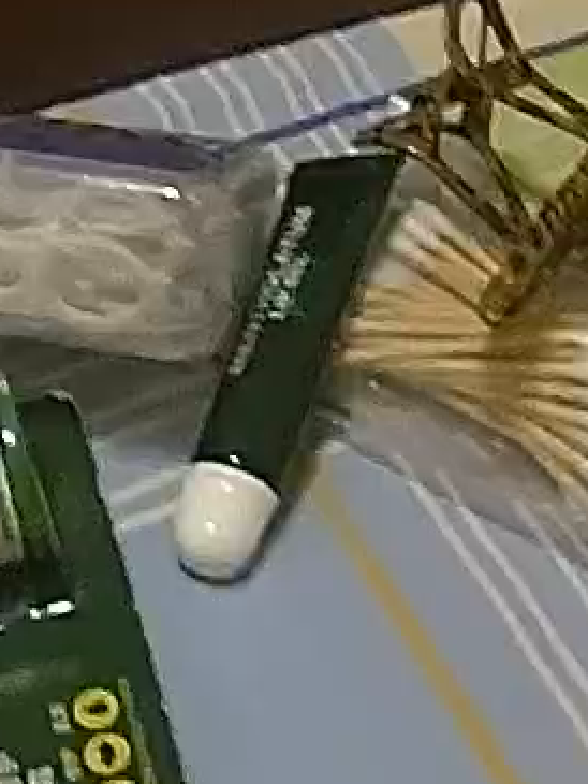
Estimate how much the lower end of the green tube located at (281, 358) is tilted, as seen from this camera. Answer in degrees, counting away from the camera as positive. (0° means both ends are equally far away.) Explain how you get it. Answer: Ends: lower (199, 576); upper (357, 139)
Axis, upper to lower (right, down, forward): [-0.30, 0.82, -0.49]
Result: -31
